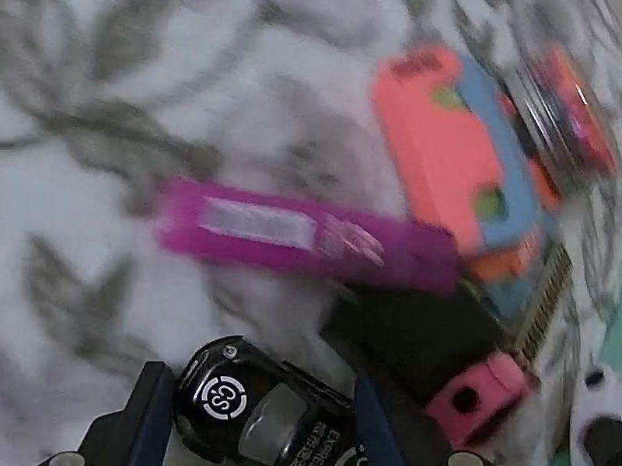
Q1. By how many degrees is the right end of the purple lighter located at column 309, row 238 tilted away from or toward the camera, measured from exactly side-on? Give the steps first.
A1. Ends: right column 459, row 267; left column 158, row 210
Axis, left to right (right, down, forward): [0.98, 0.18, 0.12]
Result: 7 degrees away from the camera

